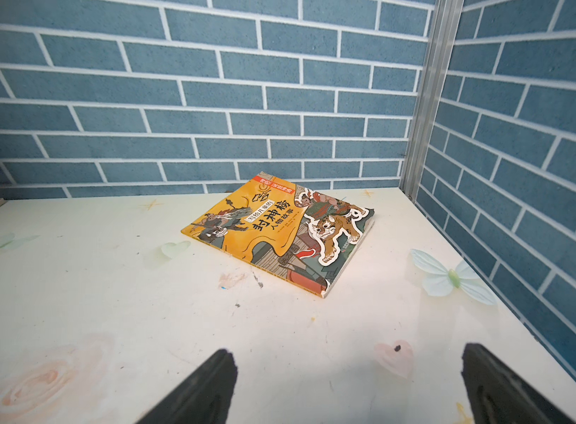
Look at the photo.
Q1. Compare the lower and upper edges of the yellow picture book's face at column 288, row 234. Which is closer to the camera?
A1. Lower

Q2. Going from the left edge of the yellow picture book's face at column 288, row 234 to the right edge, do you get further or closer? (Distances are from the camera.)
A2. Closer

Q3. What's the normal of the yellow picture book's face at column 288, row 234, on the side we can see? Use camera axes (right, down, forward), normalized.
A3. [-0.08, -0.82, -0.57]

